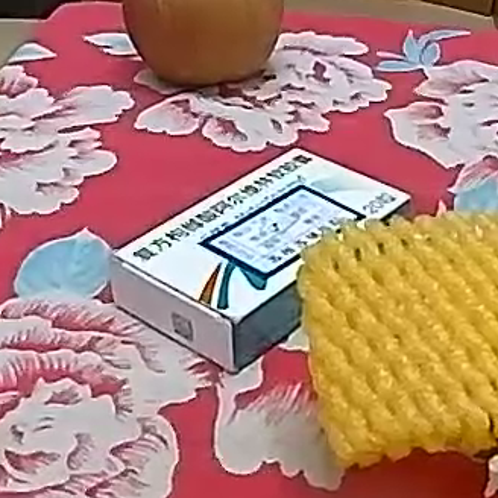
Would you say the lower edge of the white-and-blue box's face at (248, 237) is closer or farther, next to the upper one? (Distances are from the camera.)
closer

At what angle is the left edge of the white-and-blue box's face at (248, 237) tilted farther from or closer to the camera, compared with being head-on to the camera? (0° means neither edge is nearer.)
1 deg closer

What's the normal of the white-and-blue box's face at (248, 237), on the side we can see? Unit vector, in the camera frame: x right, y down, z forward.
x=0.01, y=-0.82, z=-0.57

